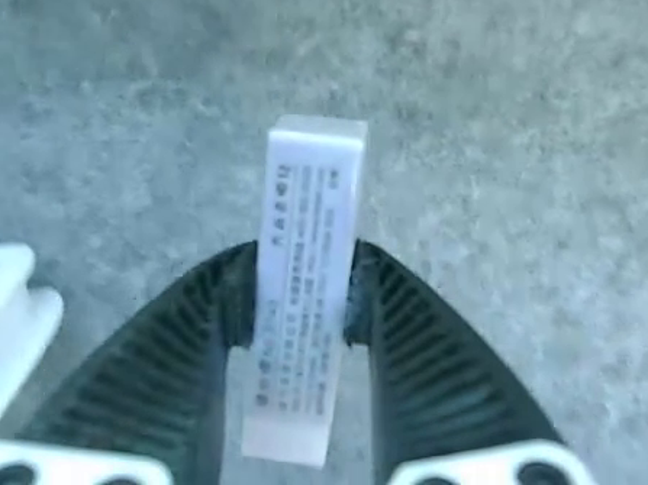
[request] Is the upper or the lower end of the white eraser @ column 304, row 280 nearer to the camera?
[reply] upper
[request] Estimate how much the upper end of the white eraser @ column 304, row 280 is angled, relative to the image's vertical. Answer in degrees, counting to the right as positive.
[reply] 6
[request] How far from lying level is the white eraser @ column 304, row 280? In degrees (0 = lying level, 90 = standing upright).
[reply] 10°
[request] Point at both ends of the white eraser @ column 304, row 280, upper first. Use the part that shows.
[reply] column 322, row 117 and column 283, row 464
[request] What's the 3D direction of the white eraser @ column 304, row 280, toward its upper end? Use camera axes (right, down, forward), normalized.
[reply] [0.11, -0.90, -0.42]
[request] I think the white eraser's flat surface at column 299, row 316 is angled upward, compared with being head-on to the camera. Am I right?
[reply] no
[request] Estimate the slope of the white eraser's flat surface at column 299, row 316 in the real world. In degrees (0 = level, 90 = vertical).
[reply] 11°
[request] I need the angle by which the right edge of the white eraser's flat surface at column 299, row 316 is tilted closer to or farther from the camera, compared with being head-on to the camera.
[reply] 5° closer
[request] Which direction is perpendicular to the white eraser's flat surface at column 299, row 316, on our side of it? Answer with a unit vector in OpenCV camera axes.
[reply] [-0.04, 0.41, -0.91]
